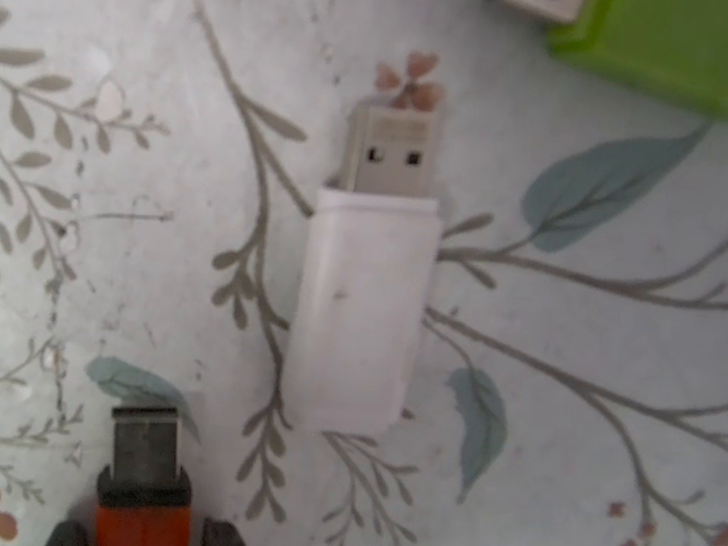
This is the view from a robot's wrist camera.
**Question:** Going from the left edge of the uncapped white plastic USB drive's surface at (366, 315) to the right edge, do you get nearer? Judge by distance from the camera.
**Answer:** no

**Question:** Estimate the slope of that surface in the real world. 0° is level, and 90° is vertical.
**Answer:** 2°

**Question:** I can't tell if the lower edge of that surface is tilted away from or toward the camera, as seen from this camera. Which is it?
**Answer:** away

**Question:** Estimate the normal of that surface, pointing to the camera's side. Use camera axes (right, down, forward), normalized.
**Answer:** x=0.46, y=0.26, z=-0.85

